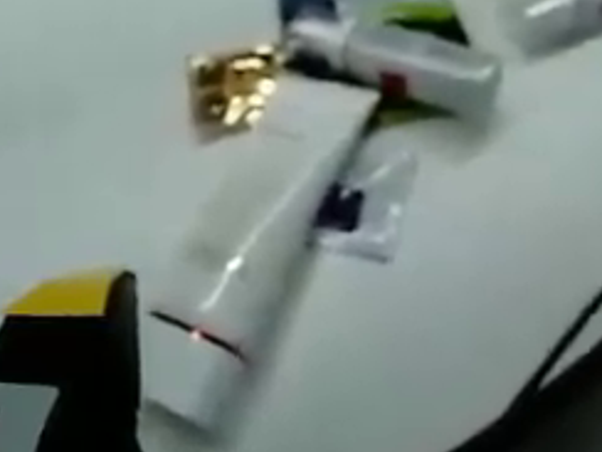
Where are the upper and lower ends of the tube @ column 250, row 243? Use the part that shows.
column 337, row 73 and column 169, row 411
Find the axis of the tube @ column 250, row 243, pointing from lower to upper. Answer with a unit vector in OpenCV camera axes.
(0.36, -0.80, 0.48)
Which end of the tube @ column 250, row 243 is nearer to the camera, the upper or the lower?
the lower end
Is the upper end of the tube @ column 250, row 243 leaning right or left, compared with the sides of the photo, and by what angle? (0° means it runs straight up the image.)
26° right
